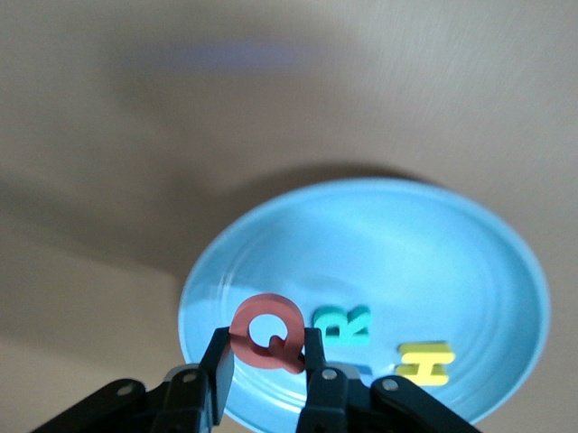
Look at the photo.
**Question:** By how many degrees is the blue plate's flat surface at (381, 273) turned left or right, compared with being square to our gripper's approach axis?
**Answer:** 3° left

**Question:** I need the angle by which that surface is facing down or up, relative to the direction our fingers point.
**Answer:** 21° down

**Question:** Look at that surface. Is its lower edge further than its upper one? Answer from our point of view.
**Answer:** yes

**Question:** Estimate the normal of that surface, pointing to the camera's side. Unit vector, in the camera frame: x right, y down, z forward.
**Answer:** (-0.03, 0.46, -0.89)

